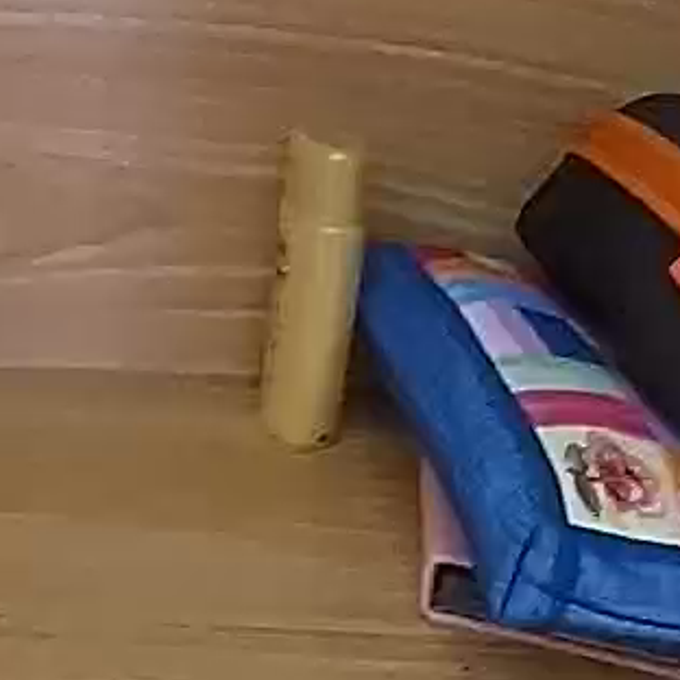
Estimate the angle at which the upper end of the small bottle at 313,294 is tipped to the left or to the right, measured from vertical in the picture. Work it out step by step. Ends: upper 324,140; lower 297,448
Result: right by 5 degrees
